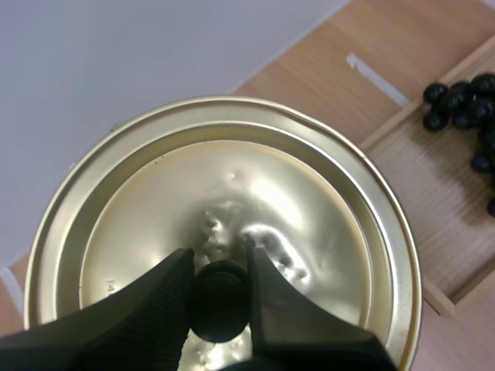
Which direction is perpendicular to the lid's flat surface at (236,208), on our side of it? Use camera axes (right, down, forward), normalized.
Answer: x=-0.06, y=-0.06, z=-1.00
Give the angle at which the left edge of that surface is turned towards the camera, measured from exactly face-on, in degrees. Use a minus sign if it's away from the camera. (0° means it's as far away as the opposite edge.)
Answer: -6
